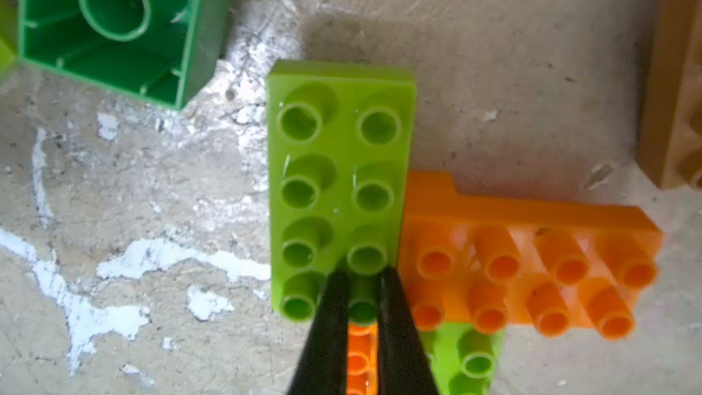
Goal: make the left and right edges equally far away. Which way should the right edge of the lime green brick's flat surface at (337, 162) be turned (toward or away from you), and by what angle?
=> Turn it 5 degrees away from me
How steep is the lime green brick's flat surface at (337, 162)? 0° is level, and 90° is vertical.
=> 4 degrees
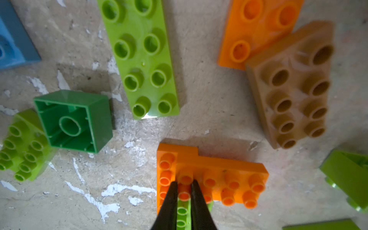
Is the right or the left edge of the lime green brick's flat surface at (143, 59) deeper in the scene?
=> Left
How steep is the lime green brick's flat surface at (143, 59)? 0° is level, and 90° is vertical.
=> 1 degree
